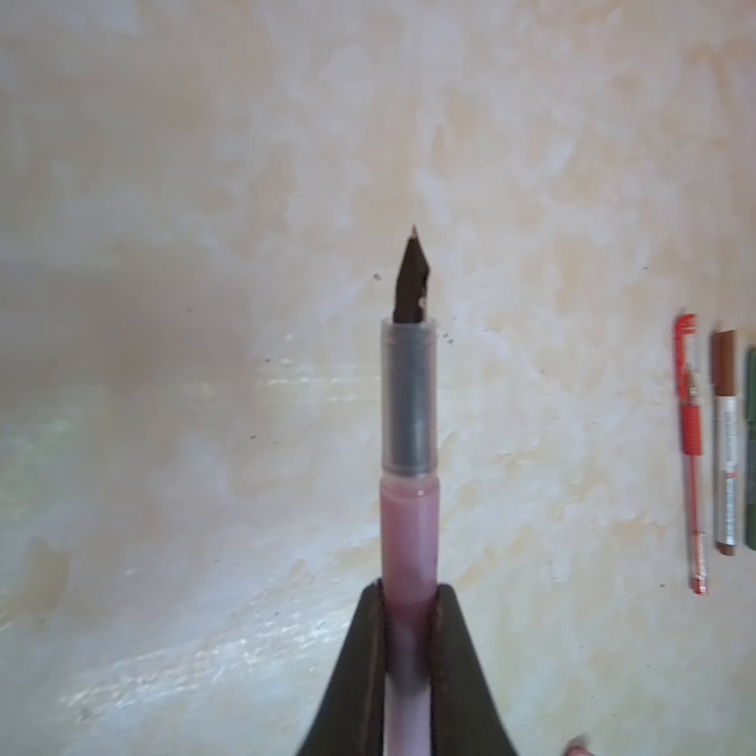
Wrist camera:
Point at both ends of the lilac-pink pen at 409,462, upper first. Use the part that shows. 409,230 and 409,755
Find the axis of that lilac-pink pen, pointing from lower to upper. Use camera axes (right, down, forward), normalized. [-0.01, -0.98, -0.21]
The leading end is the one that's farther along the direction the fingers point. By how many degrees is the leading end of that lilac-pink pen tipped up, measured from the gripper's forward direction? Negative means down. 73
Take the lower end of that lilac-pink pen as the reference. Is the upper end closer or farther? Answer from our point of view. Closer
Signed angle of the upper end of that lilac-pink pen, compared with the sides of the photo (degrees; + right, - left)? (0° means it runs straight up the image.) 0
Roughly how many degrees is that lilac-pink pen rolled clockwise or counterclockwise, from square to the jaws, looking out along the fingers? 0°
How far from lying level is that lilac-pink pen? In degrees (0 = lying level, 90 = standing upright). 9°
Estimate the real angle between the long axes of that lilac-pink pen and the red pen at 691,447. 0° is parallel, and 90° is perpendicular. 8°
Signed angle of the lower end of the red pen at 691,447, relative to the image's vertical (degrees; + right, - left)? 3
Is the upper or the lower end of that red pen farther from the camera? Lower
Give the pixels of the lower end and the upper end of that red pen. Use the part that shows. 700,595 and 683,314
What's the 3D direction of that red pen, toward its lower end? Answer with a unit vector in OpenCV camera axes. [0.10, 0.99, 0.10]
